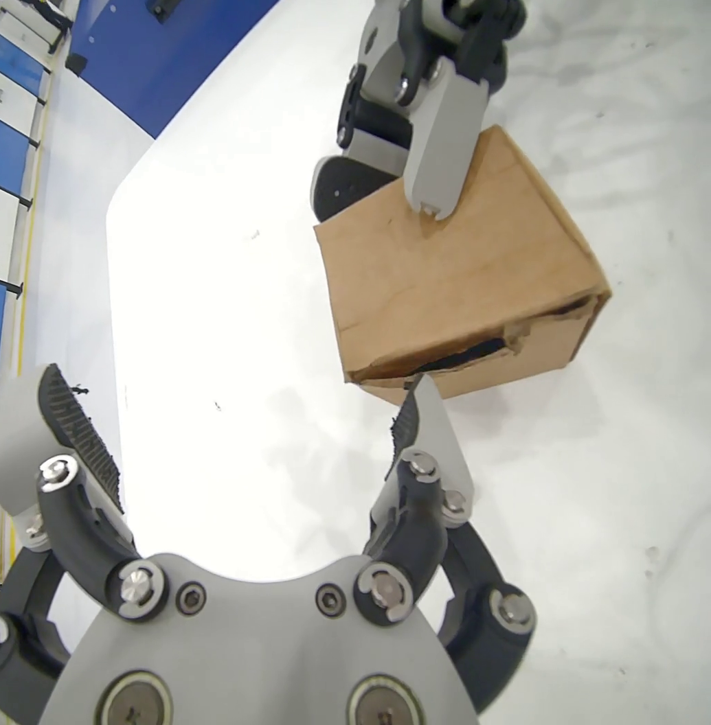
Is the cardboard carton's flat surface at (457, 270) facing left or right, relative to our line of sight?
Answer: Left
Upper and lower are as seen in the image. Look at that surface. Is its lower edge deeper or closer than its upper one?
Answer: Closer
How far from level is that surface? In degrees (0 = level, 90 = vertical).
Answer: 4°
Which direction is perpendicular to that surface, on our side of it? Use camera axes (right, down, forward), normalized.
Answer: x=-0.40, y=-0.28, z=-0.87
